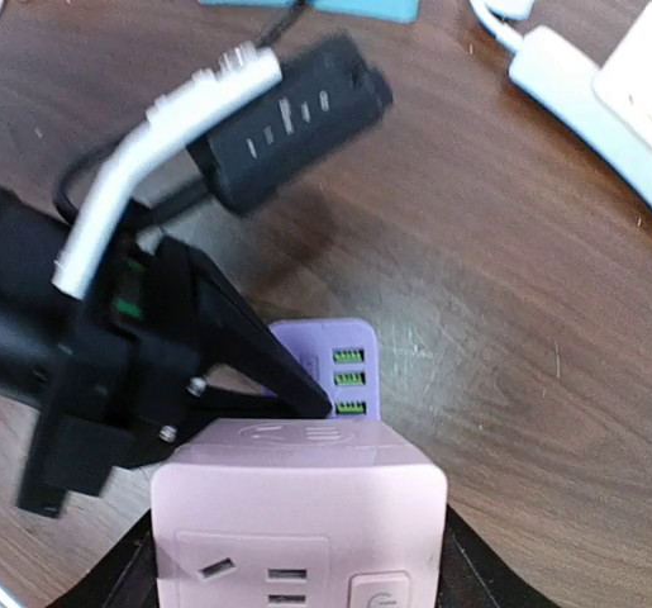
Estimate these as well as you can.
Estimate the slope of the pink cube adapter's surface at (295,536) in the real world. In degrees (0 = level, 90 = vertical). 5 deg
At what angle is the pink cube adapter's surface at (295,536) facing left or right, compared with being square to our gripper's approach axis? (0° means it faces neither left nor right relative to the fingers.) left by 1 deg
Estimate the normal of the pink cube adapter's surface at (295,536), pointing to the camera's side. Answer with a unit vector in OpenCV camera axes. (0.05, -0.12, -0.99)
